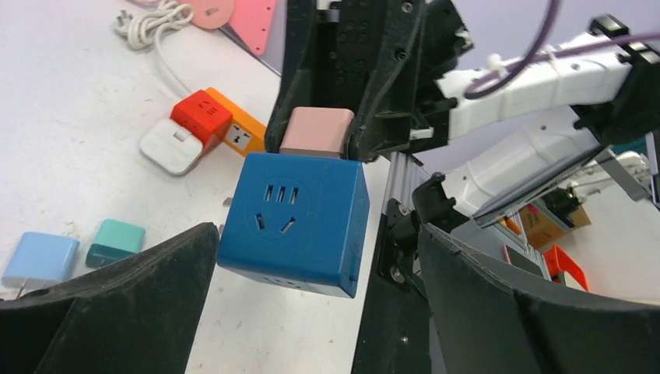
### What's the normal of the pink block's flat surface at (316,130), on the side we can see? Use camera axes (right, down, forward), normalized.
x=-0.16, y=-0.48, z=-0.86

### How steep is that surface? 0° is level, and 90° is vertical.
45°

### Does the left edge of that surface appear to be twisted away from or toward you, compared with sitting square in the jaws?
away

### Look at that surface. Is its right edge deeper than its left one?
nope

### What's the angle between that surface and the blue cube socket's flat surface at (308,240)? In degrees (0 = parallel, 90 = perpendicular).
4°

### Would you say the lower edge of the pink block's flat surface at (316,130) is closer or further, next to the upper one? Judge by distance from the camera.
closer

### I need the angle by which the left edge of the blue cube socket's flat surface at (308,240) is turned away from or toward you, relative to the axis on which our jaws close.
away by 10°

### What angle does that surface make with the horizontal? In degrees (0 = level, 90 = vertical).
47°

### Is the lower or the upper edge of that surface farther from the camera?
upper

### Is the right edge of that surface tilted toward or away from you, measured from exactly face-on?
toward

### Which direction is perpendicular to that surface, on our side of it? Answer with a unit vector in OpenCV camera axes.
x=-0.17, y=-0.41, z=-0.90

